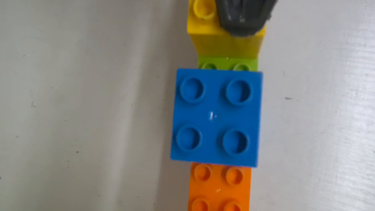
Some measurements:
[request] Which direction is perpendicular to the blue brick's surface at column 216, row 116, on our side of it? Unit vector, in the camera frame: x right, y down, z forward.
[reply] [-0.24, -0.01, -0.97]
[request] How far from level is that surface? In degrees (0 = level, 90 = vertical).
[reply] 7°.
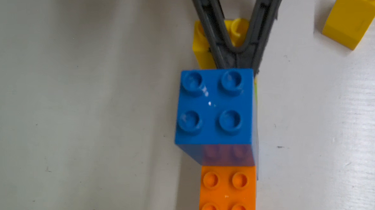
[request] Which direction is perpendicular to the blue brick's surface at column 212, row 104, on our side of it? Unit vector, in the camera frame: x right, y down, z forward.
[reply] [-0.30, -0.35, -0.89]
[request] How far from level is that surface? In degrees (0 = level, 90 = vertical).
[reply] 3°.
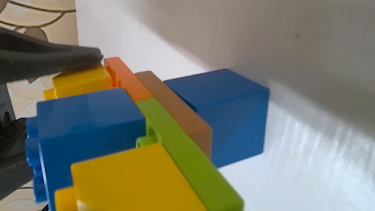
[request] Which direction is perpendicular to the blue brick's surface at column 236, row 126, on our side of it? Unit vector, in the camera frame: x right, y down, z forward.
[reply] [0.23, 0.44, -0.87]
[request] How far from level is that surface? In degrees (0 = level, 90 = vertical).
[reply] 70°.
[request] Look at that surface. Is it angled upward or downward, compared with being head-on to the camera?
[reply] Downward.
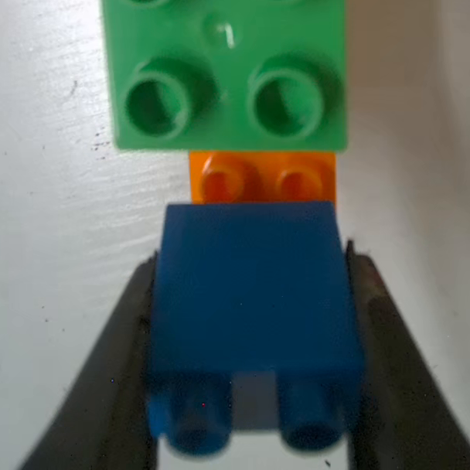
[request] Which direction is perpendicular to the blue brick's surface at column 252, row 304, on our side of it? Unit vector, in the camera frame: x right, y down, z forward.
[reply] [-0.03, -0.62, -0.78]
